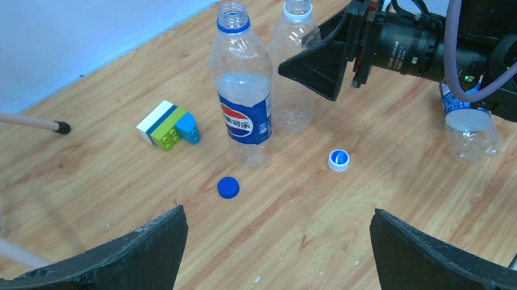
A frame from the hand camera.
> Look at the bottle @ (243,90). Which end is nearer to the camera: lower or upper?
Upper.
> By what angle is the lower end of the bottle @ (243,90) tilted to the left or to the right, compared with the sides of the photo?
Right by 8°.
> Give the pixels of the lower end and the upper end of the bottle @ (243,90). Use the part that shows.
(254,168) and (231,2)
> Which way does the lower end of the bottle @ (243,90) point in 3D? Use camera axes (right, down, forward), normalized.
(0.07, 0.67, 0.74)
